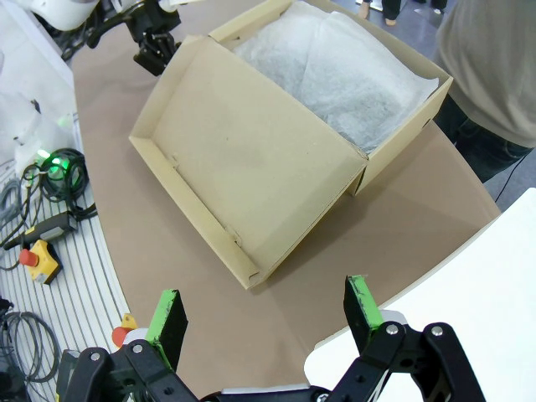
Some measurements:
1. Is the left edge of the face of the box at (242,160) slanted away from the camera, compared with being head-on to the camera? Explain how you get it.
Normal (right, down, forward): x=-0.52, y=0.06, z=-0.85
Result: Yes
